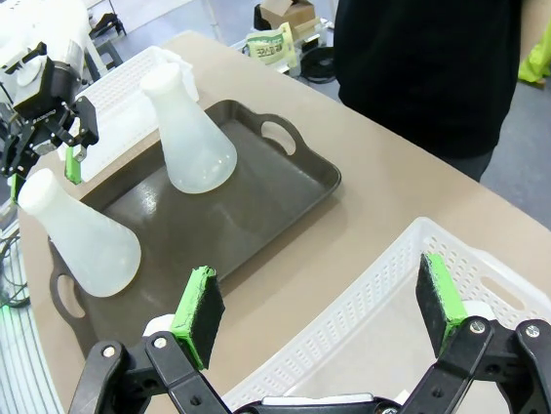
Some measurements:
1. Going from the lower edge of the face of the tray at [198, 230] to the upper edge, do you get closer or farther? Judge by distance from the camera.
Farther.
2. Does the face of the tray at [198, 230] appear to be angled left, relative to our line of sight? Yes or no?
Yes.
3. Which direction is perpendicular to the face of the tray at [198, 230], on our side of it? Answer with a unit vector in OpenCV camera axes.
x=-0.22, y=-0.58, z=-0.78
